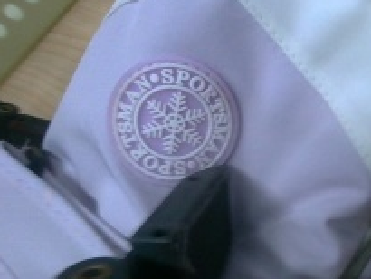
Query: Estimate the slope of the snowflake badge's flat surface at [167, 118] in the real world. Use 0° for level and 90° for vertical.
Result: 37°
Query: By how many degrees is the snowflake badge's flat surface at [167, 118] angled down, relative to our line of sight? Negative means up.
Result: -3
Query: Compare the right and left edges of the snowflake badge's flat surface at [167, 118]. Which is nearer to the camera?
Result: the right edge
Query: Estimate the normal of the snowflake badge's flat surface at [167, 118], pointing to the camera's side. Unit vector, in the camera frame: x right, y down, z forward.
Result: (-0.28, 0.00, -0.96)
